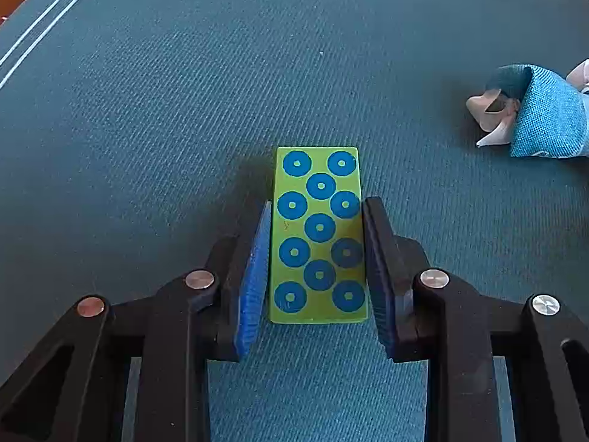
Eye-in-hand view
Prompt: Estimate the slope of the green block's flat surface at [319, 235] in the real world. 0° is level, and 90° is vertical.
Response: 7 degrees

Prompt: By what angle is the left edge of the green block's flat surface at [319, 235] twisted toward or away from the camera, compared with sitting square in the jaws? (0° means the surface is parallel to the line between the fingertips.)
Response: 1 degree toward the camera

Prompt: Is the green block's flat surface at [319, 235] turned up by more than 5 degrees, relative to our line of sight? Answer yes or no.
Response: yes

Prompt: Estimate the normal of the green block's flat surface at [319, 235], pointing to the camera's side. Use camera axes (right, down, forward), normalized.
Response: x=-0.03, y=-0.31, z=-0.95

